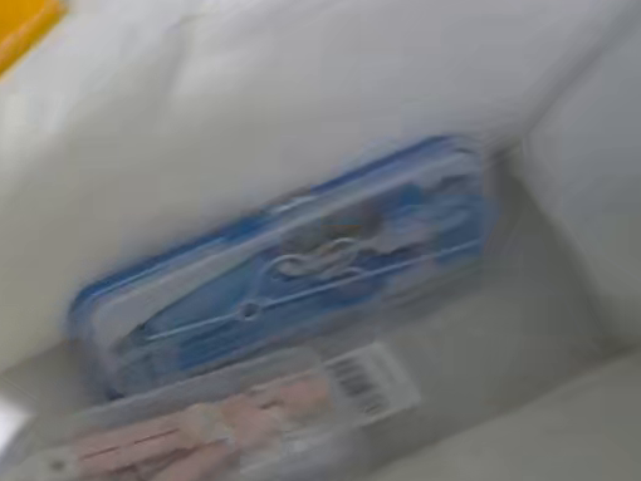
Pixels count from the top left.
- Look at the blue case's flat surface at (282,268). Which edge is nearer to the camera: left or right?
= Left.
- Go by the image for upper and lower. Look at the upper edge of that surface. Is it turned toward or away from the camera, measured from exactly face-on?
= Toward.
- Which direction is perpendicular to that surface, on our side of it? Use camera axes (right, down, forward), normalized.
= [0.57, 0.32, -0.75]
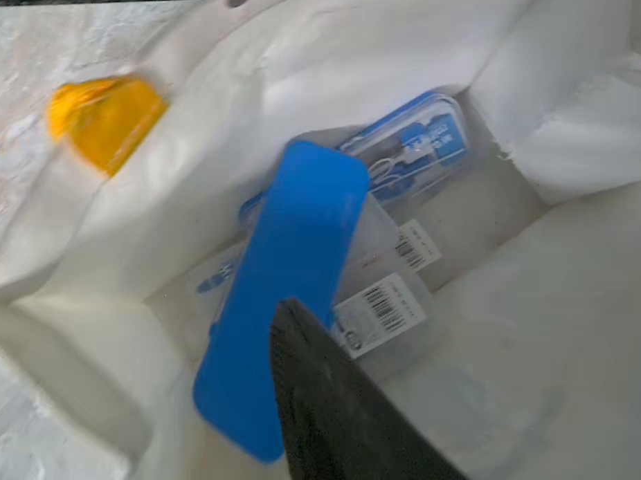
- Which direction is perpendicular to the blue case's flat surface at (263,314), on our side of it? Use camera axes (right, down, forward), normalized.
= [0.14, -0.19, -0.97]
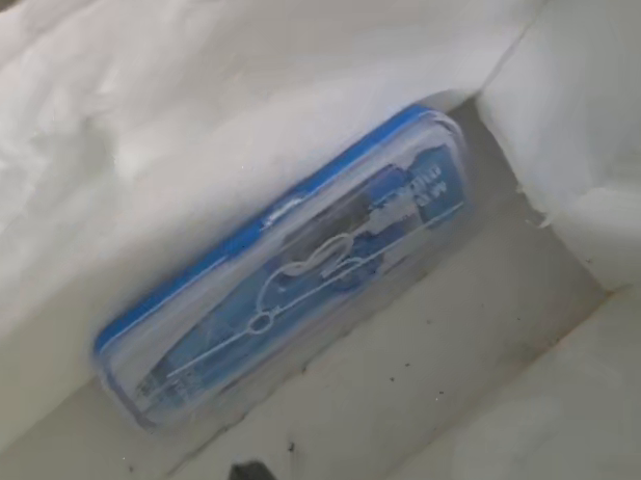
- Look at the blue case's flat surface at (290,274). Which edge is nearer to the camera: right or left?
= Left.
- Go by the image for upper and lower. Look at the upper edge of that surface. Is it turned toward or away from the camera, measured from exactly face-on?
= Toward.
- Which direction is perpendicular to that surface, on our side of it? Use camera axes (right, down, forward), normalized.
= [0.56, 0.50, -0.67]
